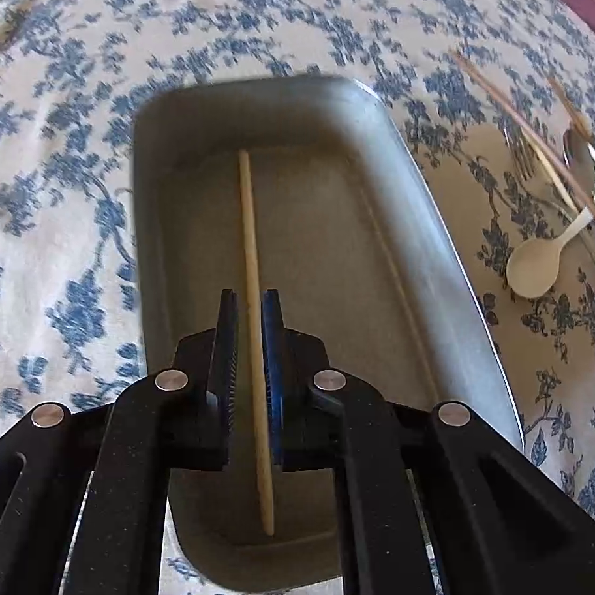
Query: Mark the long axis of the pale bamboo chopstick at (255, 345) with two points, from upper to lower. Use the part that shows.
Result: (244, 150) and (267, 536)
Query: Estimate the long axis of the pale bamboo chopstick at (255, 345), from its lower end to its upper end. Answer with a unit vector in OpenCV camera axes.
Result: x=-0.10, y=-0.94, z=0.33
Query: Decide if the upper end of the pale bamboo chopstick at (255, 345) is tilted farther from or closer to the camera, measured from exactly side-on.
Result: farther
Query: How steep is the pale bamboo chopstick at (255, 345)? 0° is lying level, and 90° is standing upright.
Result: 0 deg
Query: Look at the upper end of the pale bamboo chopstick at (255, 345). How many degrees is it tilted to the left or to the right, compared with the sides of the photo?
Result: left by 3 deg
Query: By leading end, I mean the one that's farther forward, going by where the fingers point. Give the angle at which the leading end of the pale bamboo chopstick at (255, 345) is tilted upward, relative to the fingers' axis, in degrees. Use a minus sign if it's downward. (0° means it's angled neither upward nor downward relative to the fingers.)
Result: 41
